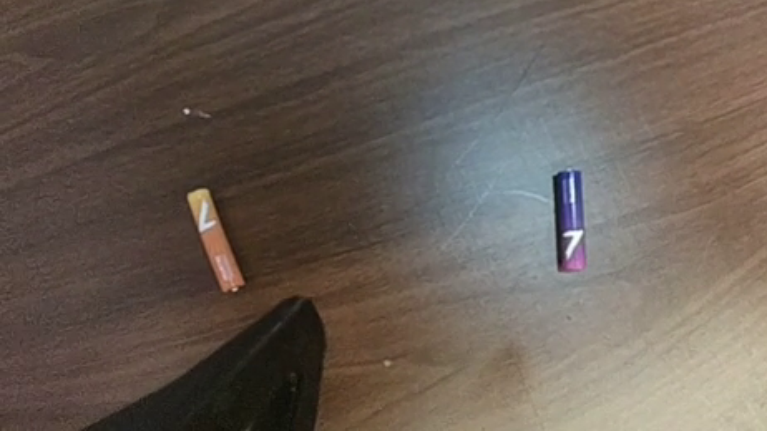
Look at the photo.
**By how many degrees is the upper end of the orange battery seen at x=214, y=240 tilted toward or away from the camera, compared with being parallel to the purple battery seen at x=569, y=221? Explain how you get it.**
Ends: upper x=196, y=189; lower x=235, y=291
Axis, lower to upper (right, down, forward): x=-0.41, y=-0.91, z=0.07
Other ends: upper x=566, y=171; lower x=572, y=271
Other axis, lower to upper: x=0.03, y=-0.99, z=0.13
Result: 4 deg away

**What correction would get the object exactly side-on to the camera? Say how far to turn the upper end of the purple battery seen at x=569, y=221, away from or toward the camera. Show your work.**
Ends: upper x=566, y=171; lower x=572, y=271
Axis, lower to upper (right, down, forward): x=0.03, y=-0.99, z=0.13
Result: turn it 7 deg toward the camera

